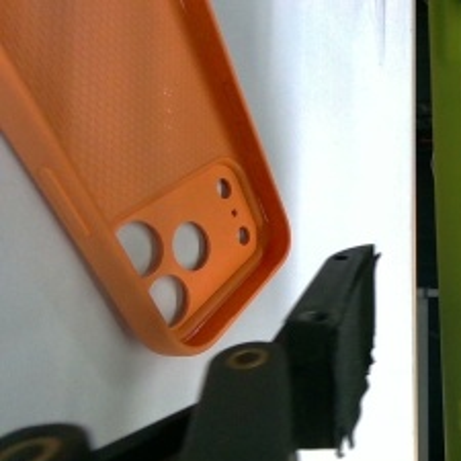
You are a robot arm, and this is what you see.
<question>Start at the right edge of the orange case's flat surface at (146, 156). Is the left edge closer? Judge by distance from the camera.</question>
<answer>Yep</answer>
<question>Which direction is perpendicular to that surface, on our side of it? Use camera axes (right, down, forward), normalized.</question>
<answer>(0.79, -0.03, -0.61)</answer>
